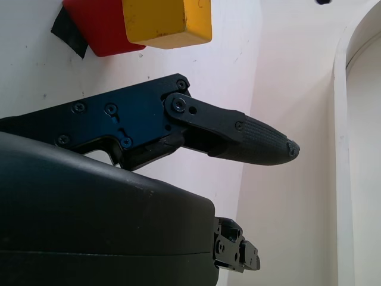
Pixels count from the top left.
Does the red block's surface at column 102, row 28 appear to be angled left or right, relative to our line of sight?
Left
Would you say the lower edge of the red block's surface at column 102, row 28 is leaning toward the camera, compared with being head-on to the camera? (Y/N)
N
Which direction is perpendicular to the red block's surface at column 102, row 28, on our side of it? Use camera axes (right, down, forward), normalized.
[-0.25, 0.76, -0.59]
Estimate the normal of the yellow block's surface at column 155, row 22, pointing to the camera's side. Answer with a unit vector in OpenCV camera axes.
[-0.37, 0.24, -0.90]
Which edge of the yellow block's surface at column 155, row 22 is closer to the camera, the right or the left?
Right
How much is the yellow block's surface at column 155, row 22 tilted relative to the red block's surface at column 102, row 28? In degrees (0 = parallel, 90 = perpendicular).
36°
